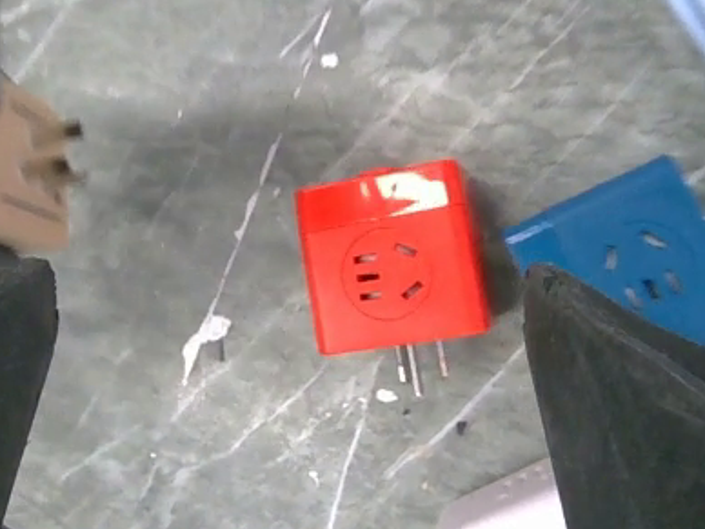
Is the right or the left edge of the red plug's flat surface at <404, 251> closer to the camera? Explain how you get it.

Normal (right, down, forward): x=-0.24, y=0.01, z=-0.97
Result: the right edge

